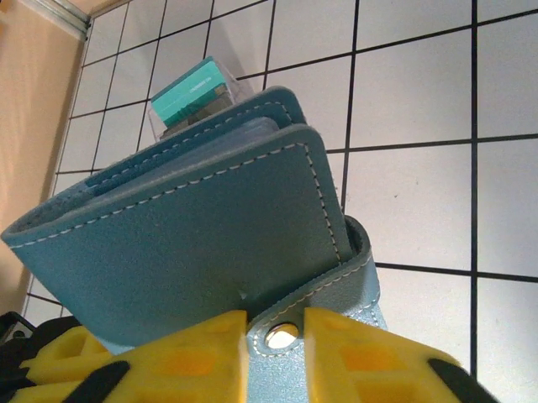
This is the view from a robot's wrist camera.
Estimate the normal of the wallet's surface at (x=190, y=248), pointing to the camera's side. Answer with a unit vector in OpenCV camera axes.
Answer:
x=0.08, y=0.48, z=-0.87
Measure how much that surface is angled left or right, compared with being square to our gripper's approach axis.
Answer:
right by 5 degrees
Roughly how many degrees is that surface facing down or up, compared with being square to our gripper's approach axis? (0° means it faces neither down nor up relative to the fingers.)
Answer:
down by 3 degrees
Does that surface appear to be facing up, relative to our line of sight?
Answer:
no
